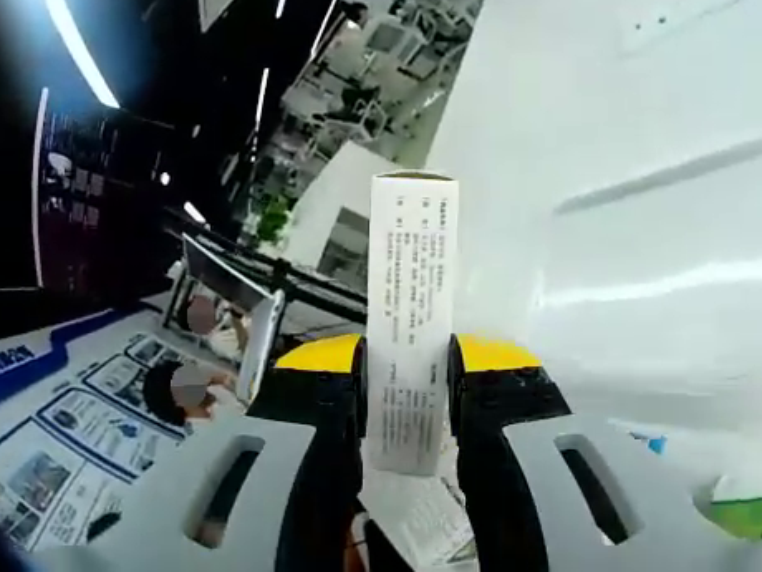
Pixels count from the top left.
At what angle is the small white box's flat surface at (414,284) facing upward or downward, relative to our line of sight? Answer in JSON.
{"direction": "down", "degrees": 8}
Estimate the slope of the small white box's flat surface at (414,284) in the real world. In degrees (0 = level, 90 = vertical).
64°
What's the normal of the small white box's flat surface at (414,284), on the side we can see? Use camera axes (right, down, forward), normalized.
x=-0.16, y=0.14, z=-0.98
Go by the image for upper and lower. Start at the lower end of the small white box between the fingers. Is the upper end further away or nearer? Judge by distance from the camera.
nearer
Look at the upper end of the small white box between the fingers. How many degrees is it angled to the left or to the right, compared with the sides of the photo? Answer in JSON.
{"direction": "right", "degrees": 2}
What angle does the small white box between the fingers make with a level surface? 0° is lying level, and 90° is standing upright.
22°
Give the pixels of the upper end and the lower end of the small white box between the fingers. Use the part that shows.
(416,171) and (404,474)
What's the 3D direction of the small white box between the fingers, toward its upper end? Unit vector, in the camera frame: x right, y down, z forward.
x=0.03, y=-0.98, z=-0.18
